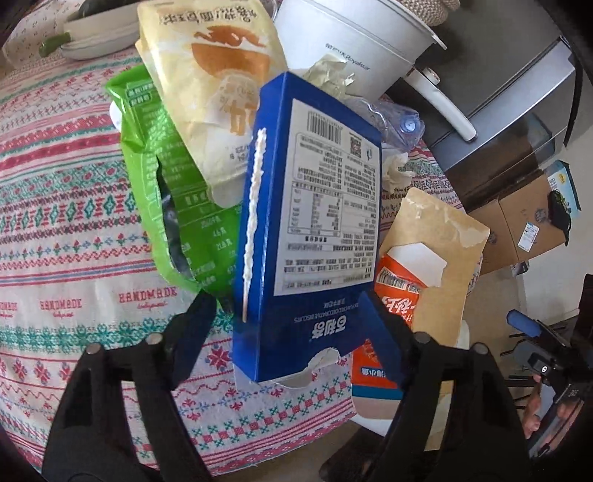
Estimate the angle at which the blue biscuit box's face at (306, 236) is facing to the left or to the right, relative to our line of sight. 41° right
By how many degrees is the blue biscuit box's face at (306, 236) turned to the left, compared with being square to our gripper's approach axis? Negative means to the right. -36
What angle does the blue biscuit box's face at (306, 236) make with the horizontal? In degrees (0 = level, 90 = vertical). 26°
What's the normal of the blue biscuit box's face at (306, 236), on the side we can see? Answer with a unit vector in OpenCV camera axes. x=0.61, y=0.06, z=-0.79
